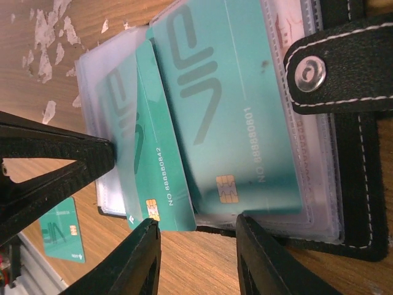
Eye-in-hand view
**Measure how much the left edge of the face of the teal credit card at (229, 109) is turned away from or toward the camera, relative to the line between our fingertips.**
36 deg away from the camera

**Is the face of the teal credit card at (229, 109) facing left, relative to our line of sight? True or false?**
true

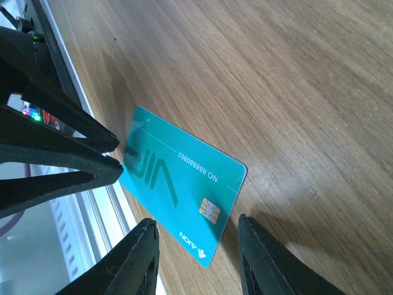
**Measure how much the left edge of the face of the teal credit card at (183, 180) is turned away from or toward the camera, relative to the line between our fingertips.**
42 deg away from the camera

